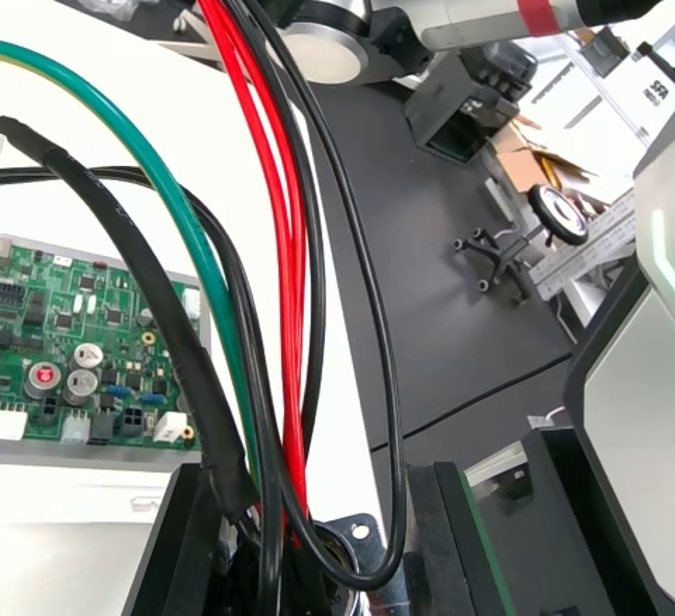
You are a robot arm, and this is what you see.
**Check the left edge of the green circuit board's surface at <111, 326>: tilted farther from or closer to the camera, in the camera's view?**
closer

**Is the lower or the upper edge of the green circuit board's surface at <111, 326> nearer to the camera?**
lower

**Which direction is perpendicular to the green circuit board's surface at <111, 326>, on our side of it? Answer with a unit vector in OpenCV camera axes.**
[0.55, -0.56, -0.62]

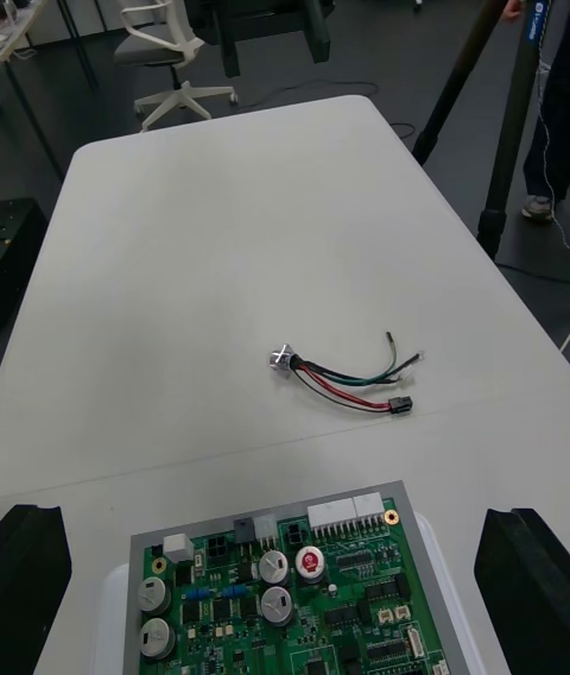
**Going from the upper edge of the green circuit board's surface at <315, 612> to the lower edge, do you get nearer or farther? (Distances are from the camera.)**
nearer

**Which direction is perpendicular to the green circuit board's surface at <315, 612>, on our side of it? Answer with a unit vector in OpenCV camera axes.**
[-0.11, -0.63, -0.77]

